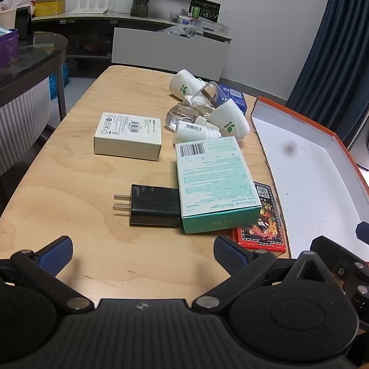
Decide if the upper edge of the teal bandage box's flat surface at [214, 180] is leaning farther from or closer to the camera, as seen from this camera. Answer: farther from the camera
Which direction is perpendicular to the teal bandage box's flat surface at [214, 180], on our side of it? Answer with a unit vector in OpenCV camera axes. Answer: [-0.11, -0.64, -0.76]
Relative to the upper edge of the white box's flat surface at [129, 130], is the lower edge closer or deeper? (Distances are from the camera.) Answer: closer
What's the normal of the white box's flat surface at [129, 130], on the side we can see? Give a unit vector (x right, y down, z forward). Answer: [0.28, -0.66, -0.70]
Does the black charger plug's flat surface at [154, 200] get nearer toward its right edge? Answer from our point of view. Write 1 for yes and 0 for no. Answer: 0
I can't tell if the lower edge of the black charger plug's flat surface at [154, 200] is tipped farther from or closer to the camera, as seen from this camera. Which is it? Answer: closer to the camera
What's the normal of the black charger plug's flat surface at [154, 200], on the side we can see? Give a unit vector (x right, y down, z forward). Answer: [0.26, -0.64, -0.72]
